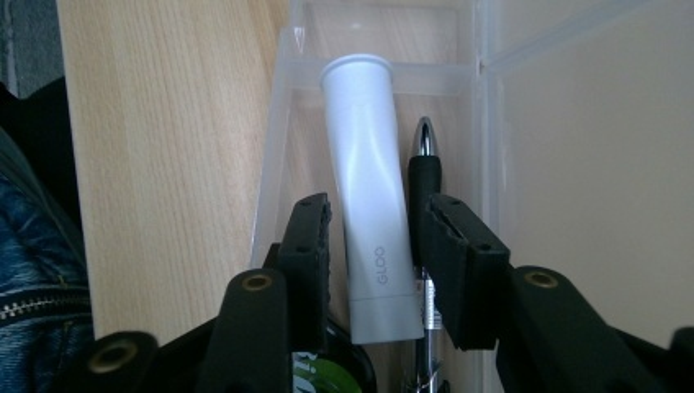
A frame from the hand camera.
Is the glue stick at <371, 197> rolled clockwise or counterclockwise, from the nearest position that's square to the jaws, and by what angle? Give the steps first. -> Ends: upper <351, 54>; lower <390, 342>
Axis, lower to upper (right, down, forward): (-0.12, -0.97, 0.20)
Fingers: (-0.01, -0.31, 0.95)
Result: 8° CCW
